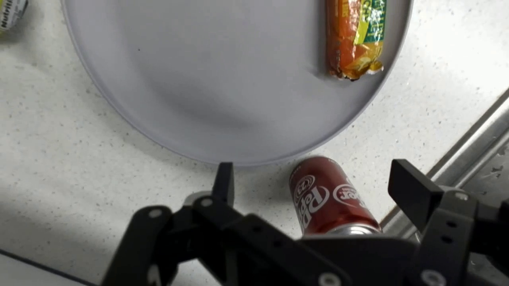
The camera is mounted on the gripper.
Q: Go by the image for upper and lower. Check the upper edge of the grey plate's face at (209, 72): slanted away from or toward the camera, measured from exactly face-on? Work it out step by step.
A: Normal (right, down, forward): x=0.04, y=0.38, z=-0.92
Result: Toward.
